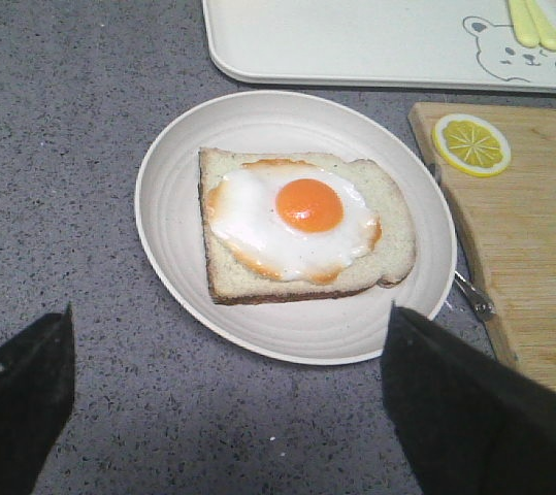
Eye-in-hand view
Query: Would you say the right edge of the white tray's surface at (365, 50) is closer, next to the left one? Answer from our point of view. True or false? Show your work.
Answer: Normal (right, down, forward): (0.25, -0.51, -0.82)
Result: False.
